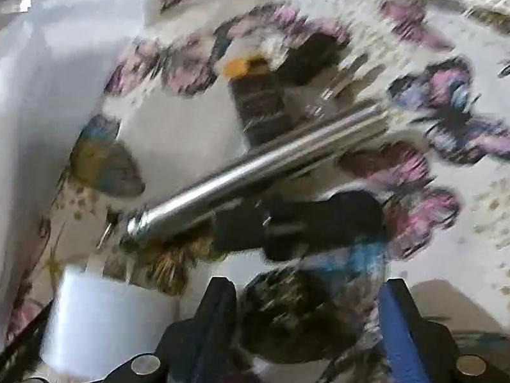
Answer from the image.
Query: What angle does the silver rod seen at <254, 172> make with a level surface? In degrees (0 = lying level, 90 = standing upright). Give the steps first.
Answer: Ends: left <124, 239>; right <386, 109>
Axis, right to left (right, down, forward): [-0.89, 0.45, -0.01]
Up: [-0.04, -0.54, -0.84]
Result: 11°
